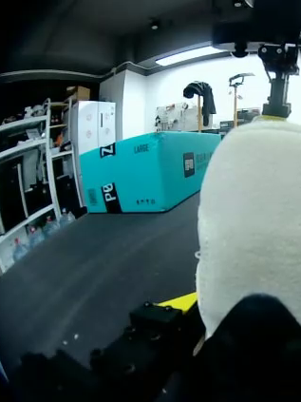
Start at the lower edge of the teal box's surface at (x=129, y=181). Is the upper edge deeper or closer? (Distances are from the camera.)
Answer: closer
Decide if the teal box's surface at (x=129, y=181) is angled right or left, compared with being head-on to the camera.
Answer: left
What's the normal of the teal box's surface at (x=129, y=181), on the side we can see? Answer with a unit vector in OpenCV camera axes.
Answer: (-0.56, 0.31, -0.77)
